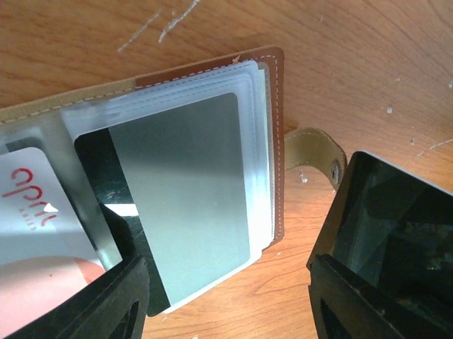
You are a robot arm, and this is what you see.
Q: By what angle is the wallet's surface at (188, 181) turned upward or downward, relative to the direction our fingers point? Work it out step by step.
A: Normal (right, down, forward): (0.55, 0.36, -0.76)
Fingers: (0.00, -0.42, 0.91)
Result: 1° down.
